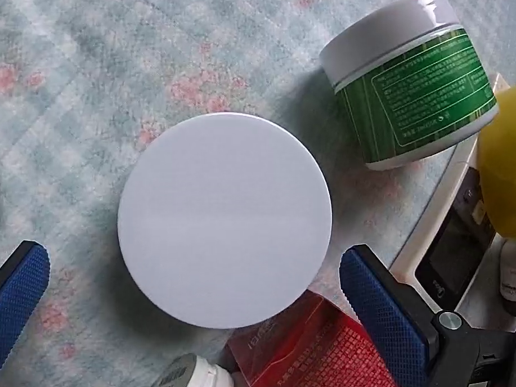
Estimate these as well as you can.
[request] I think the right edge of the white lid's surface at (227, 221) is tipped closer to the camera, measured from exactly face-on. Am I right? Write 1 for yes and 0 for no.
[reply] 0
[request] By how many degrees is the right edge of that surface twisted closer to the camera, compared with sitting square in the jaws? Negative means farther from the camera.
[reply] -5
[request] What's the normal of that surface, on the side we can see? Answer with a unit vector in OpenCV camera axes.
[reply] [0.28, 0.01, -0.96]
